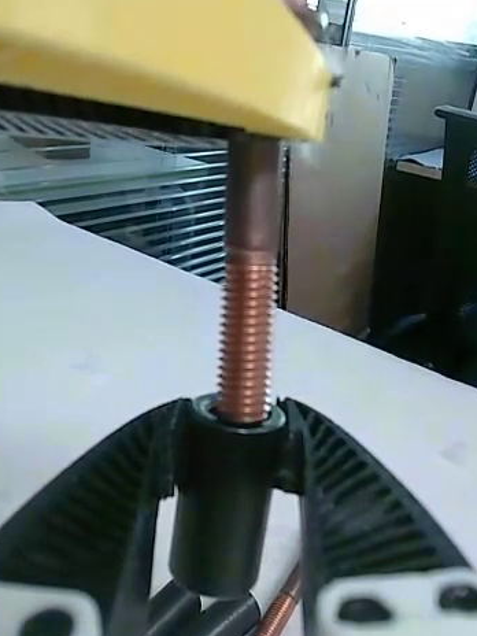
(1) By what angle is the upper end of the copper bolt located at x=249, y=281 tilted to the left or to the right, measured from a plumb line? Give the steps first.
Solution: Ends: upper x=256, y=135; lower x=242, y=423
Axis, lower to upper (right, down, forward): [0.04, -0.95, -0.32]
Up: [0.11, -0.91, -0.41]
Result: 4° left.
